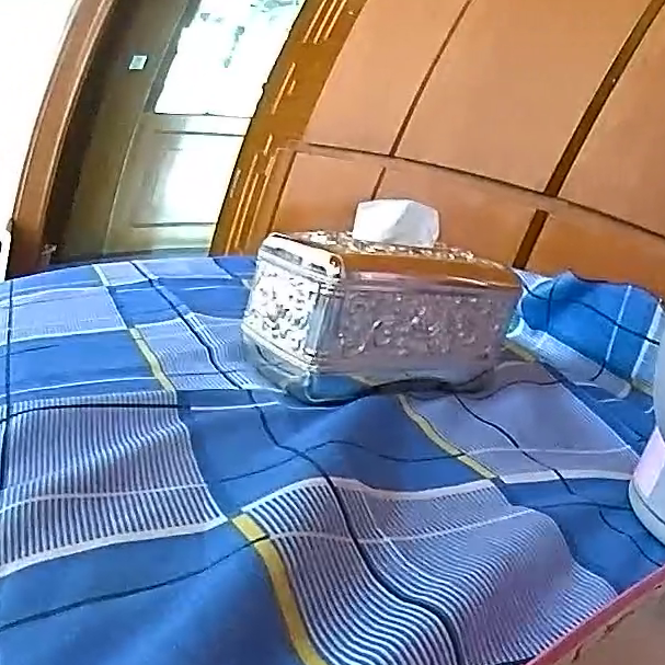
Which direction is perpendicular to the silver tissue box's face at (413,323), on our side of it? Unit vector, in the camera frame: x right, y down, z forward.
(0.48, 0.29, -0.83)
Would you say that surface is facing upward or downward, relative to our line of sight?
Down
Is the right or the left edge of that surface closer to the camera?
Left
